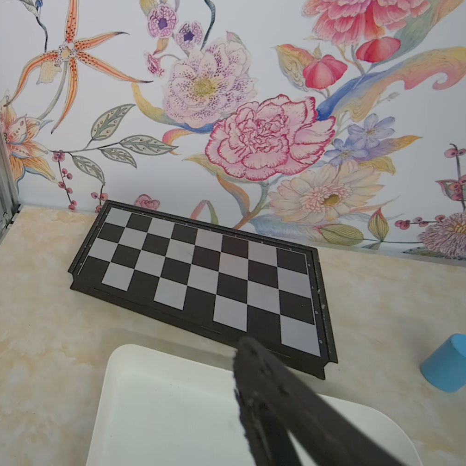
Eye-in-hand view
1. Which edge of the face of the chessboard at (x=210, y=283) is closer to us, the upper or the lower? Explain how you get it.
Normal (right, down, forward): [0.21, -0.71, -0.67]
Result: lower
